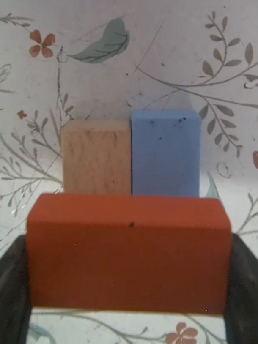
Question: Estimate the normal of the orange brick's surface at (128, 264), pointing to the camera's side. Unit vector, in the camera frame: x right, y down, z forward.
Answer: [-0.04, 0.43, -0.90]

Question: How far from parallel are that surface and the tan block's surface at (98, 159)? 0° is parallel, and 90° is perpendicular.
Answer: 2°

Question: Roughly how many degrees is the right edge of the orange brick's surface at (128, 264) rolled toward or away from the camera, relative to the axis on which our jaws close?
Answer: toward by 3°

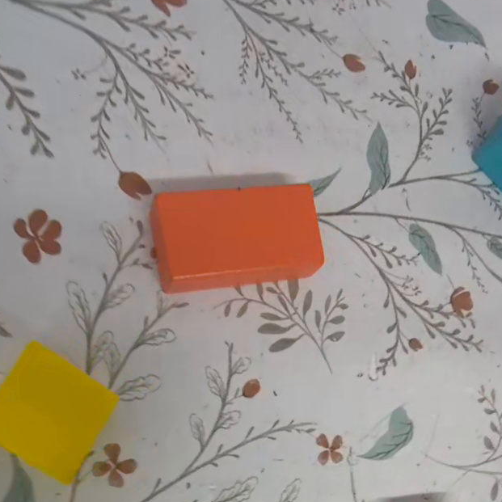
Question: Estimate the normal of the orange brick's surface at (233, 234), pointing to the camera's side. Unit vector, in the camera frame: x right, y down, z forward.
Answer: [0.30, -0.36, -0.88]

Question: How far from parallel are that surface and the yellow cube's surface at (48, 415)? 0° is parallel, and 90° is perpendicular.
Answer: 1°

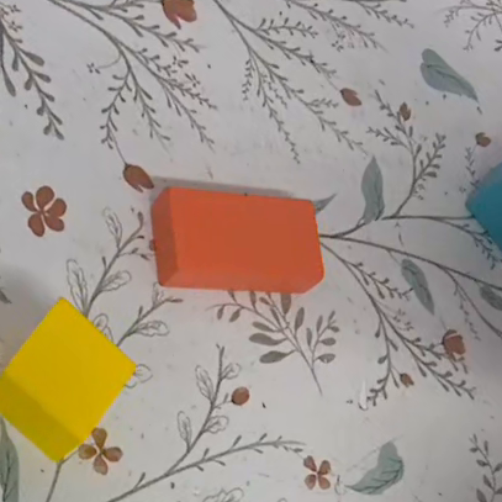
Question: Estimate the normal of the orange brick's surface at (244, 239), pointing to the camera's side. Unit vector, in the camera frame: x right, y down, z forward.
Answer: [0.49, -0.39, -0.78]

